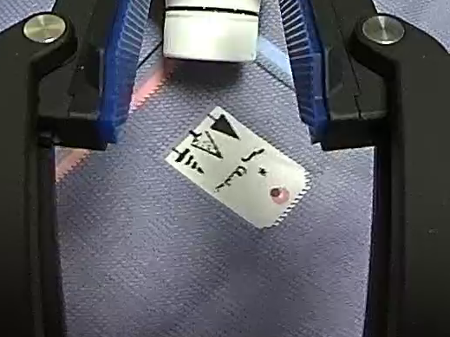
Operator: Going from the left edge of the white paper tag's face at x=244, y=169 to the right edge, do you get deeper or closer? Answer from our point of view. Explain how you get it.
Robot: Normal (right, down, forward): [0.14, -0.07, -0.99]
Result: Deeper
